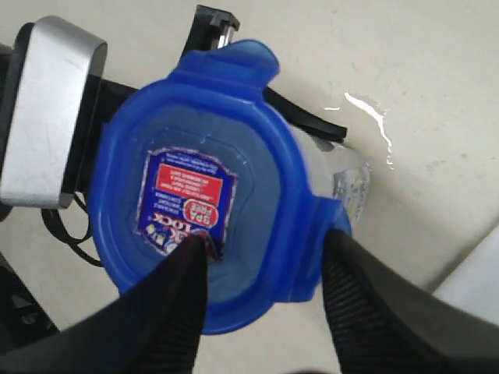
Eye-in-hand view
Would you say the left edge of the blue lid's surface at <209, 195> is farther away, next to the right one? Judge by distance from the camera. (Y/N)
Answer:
Y
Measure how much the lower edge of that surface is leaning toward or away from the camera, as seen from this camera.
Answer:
away by 7 degrees
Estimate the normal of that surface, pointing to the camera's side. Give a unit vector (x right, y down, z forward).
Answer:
[-0.41, 0.09, -0.91]
